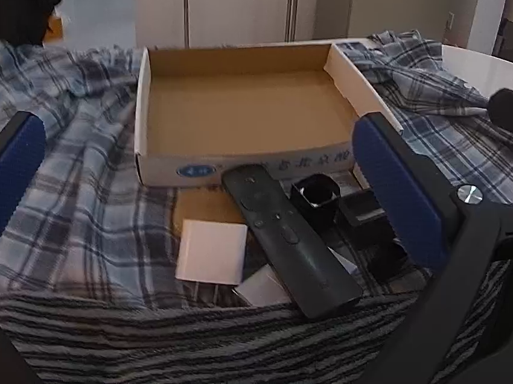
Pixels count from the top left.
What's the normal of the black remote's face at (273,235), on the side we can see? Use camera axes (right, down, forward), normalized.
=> [-0.06, -0.74, -0.68]
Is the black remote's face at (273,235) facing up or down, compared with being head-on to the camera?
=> up
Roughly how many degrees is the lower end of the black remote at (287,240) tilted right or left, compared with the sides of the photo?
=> right by 33°
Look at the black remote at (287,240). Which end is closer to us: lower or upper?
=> lower
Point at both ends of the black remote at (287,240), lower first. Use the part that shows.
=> (336,314) and (239,163)
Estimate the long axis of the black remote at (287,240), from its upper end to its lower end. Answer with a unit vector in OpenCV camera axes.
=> [0.37, 0.61, -0.70]
